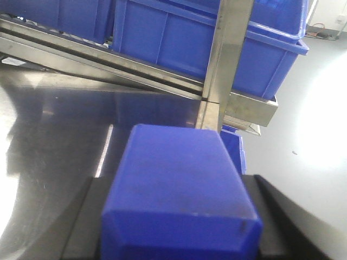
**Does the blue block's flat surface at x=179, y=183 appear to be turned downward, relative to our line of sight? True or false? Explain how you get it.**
Normal (right, down, forward): x=0.04, y=-0.91, z=-0.42
Result: false

